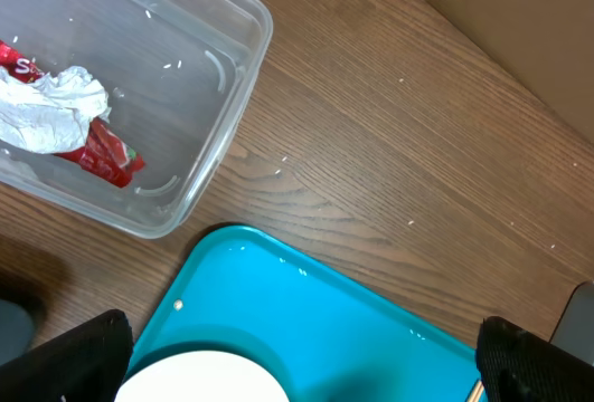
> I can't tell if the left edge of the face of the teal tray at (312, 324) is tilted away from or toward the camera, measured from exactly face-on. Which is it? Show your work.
Normal (right, down, forward): x=0.24, y=0.04, z=-0.97
Result: Toward
